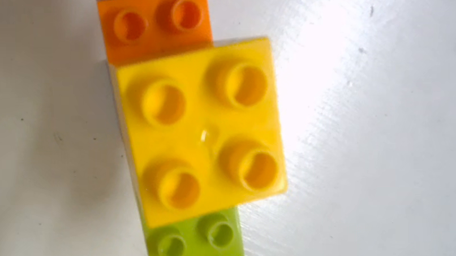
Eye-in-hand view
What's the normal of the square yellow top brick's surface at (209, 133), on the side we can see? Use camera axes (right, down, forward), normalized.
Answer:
[0.24, 0.20, -0.95]
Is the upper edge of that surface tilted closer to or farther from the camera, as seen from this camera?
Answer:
Closer to the camera
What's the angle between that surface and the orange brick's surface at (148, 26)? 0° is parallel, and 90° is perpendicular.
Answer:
6°
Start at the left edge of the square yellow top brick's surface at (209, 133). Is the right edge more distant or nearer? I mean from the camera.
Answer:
More distant
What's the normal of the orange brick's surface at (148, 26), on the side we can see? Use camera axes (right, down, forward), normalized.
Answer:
[0.17, 0.12, -0.98]
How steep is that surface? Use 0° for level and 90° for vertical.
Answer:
10°
